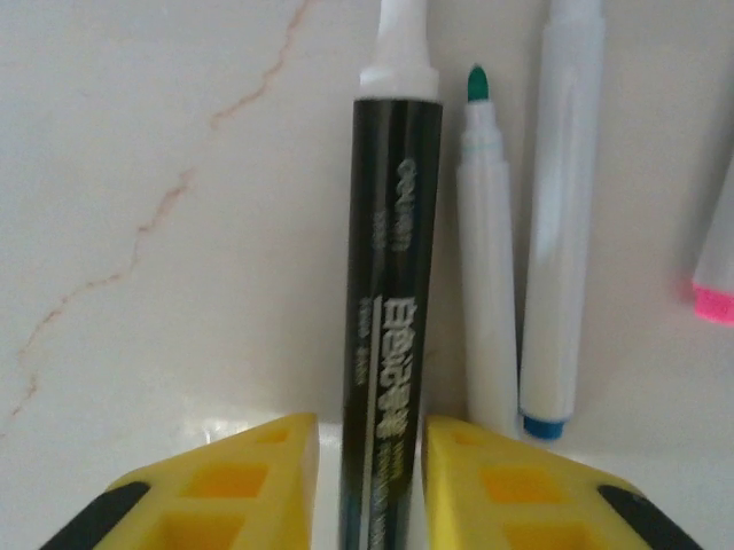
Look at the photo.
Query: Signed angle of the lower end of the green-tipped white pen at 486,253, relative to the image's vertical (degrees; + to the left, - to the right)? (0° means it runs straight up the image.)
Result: -2
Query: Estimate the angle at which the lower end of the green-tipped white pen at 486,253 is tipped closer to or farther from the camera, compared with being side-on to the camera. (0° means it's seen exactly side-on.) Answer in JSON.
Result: {"direction": "farther", "degrees": 14}
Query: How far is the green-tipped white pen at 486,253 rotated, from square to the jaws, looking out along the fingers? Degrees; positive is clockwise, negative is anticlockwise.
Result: -6
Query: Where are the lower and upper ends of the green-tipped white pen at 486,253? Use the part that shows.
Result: 492,437 and 478,64
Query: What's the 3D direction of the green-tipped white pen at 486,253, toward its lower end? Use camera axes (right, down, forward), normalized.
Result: (0.10, 0.97, 0.23)
